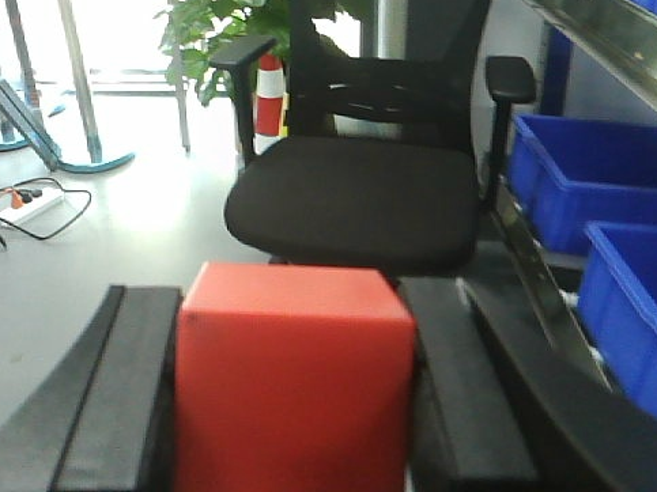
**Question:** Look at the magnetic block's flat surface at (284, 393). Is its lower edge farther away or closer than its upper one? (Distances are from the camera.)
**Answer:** farther away

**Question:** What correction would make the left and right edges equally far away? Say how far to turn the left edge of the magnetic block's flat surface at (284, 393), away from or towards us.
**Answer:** turn it 1° away from us

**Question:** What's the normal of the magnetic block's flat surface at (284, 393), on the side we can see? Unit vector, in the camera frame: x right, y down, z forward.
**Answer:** x=0.08, y=0.29, z=-0.95

